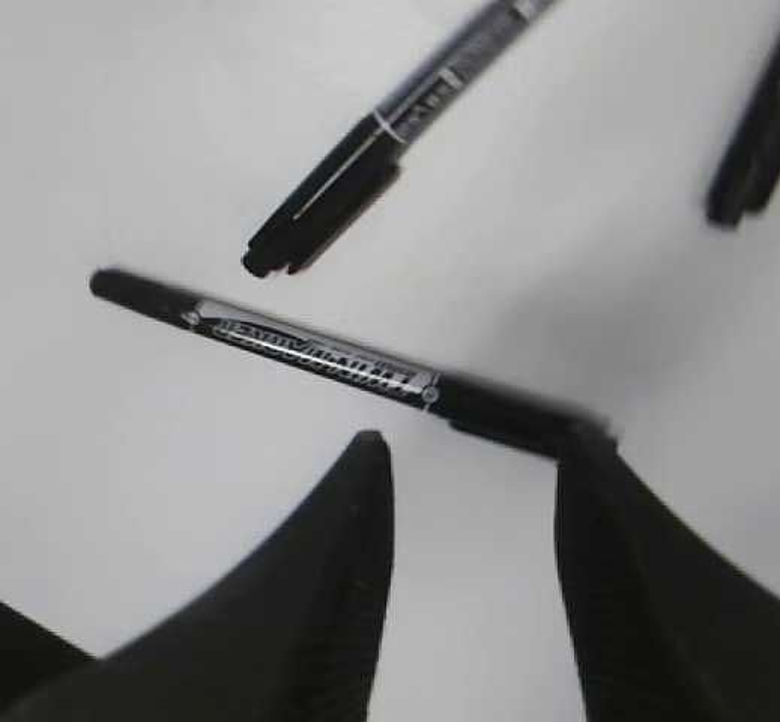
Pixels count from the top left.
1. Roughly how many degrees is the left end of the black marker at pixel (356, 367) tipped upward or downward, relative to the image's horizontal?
Up by 19°
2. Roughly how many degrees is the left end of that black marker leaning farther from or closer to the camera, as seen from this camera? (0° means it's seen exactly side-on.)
Farther by 8°
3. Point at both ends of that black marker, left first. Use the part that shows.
(92, 278) and (591, 448)
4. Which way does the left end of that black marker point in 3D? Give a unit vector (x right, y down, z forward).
[-0.94, -0.33, 0.08]
